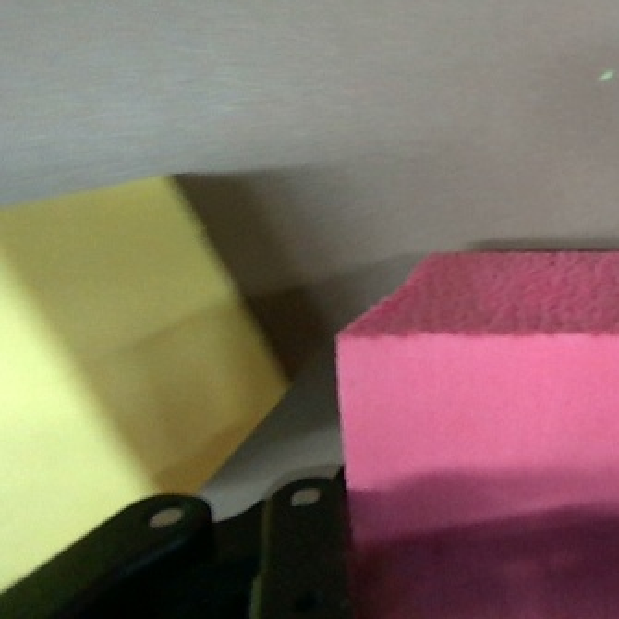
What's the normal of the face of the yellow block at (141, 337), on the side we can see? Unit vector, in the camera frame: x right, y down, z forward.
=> (0.81, -0.41, -0.42)
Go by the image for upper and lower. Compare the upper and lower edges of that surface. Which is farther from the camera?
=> Upper
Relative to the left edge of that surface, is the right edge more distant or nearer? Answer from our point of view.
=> More distant
